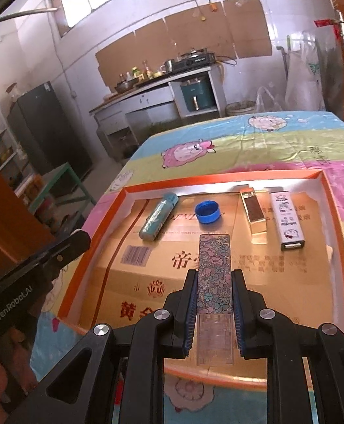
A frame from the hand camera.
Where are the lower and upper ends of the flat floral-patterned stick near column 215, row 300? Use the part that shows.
column 216, row 365 and column 214, row 234

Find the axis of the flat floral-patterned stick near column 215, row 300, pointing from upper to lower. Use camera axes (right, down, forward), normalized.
[-0.11, 0.79, -0.60]

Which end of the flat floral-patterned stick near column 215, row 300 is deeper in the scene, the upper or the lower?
the upper end

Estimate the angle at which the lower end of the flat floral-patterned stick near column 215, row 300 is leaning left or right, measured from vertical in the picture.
1° right

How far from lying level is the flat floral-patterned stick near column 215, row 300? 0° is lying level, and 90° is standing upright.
7°

